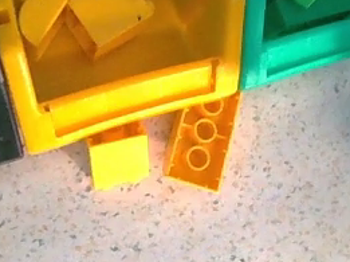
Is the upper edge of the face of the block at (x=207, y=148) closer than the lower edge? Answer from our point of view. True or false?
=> false
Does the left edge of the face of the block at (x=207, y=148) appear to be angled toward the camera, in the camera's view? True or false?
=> true
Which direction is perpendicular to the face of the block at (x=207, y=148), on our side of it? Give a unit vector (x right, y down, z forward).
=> (0.11, -0.22, -0.97)
